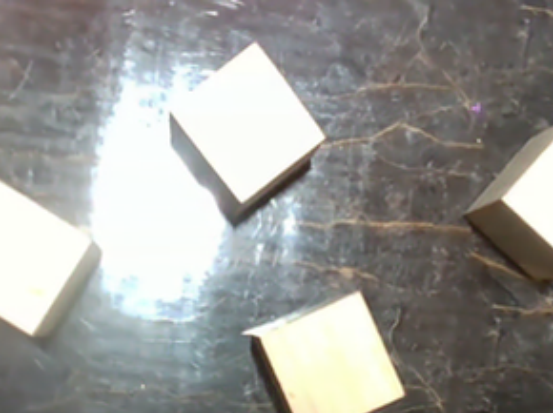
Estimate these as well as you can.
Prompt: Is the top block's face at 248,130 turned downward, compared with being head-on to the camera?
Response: no

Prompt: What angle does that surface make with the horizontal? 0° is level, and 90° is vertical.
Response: 1°

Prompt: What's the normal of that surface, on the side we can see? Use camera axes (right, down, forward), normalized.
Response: x=0.11, y=-0.12, z=-0.99

